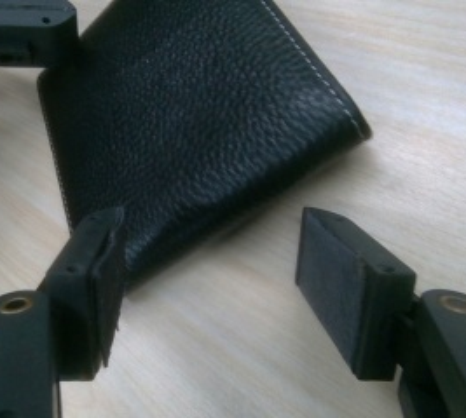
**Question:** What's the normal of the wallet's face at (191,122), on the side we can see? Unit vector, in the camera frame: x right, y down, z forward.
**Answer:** x=-0.41, y=-0.18, z=-0.89

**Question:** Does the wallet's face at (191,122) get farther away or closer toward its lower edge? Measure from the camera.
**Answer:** closer

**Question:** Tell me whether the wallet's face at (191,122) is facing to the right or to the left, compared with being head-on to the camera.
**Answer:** left

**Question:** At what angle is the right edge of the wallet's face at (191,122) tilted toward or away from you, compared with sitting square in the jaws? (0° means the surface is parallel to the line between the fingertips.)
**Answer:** toward by 33 deg

